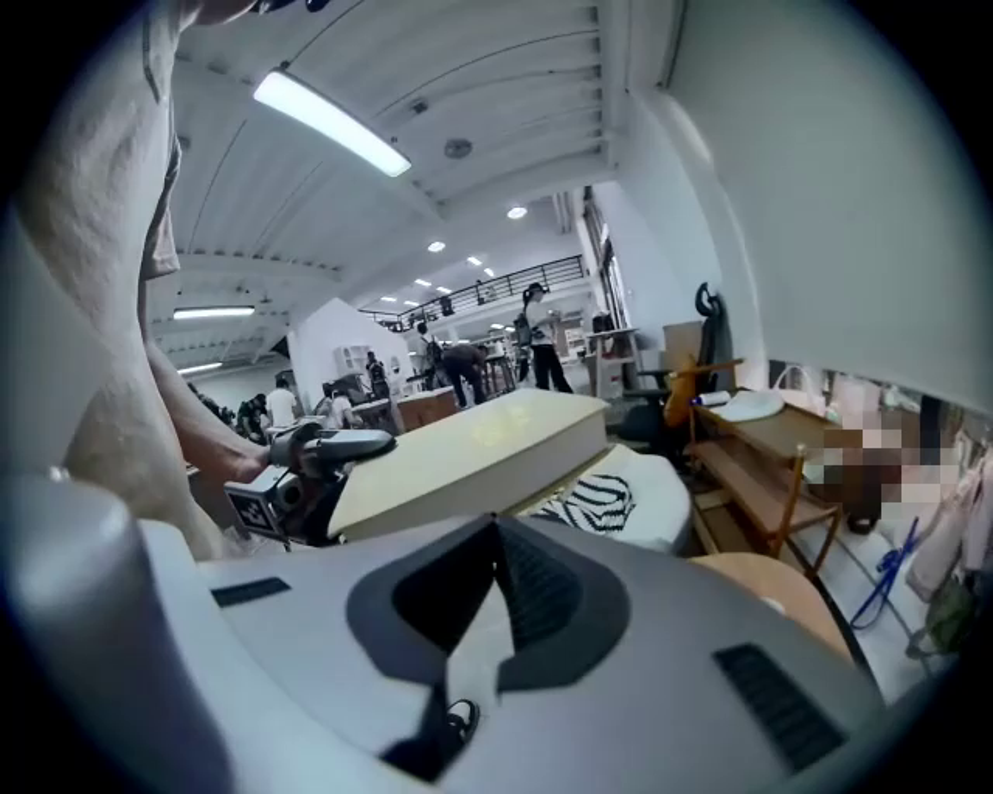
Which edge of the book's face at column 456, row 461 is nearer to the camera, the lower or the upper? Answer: Lower.
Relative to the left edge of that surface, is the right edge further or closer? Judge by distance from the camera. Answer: Closer.
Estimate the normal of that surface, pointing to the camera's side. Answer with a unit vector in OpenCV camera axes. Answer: (-0.25, -0.93, -0.27)
